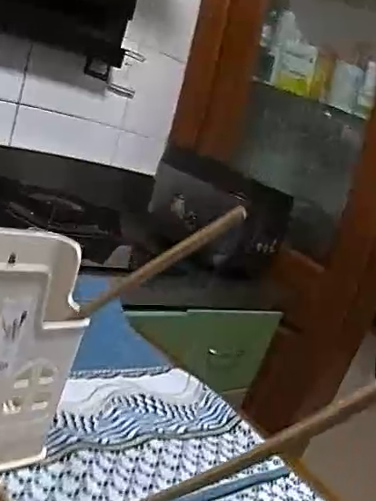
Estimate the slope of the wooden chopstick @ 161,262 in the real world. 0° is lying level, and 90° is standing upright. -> 52°
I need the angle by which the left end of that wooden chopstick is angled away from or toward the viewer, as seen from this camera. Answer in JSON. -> {"direction": "away", "degrees": 3}
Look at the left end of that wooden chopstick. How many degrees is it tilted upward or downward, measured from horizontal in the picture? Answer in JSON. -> {"direction": "down", "degrees": 32}
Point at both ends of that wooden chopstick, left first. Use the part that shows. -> 75,315 and 247,210
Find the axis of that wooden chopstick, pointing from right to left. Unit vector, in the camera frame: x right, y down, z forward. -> [-0.85, 0.52, 0.01]
